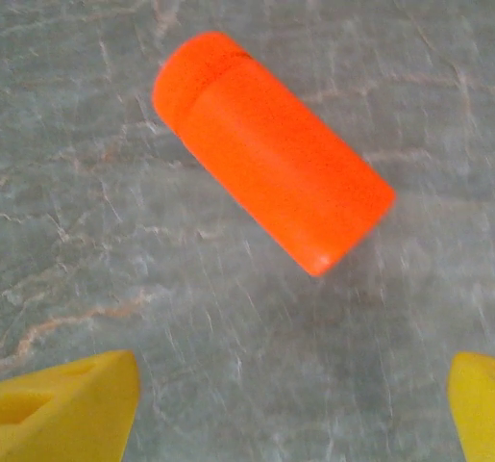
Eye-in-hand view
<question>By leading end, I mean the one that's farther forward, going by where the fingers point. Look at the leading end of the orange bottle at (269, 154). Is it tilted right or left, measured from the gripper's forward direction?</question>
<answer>left</answer>
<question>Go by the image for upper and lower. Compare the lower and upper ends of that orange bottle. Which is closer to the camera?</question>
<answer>the lower end</answer>
